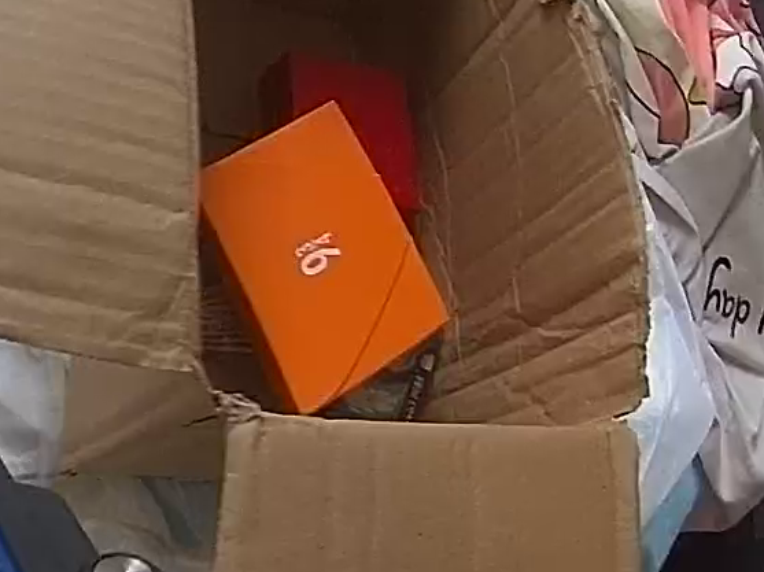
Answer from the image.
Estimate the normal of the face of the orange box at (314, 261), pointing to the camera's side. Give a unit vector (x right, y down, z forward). x=0.41, y=-0.24, z=-0.88
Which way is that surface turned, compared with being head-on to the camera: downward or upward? Up.
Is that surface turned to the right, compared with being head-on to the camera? Yes.
